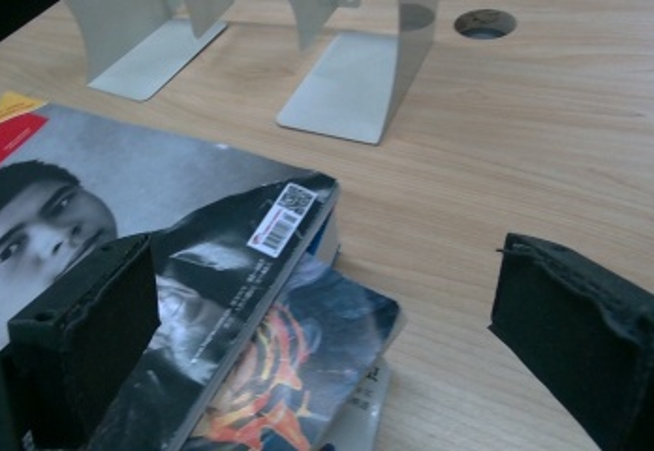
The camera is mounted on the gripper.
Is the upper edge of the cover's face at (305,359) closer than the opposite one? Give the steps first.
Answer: Normal (right, down, forward): [-0.09, -0.62, -0.78]
Result: no
